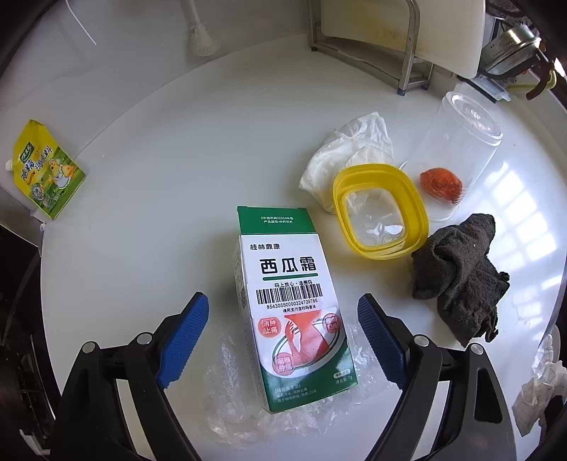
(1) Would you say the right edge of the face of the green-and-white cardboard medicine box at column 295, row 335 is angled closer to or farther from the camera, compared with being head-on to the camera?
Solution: Farther from the camera
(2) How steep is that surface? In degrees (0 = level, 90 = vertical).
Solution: 22°
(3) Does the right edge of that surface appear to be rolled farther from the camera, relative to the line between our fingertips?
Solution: Yes
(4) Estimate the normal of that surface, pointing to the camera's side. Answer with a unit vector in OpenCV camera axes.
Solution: (0.24, -0.51, -0.83)
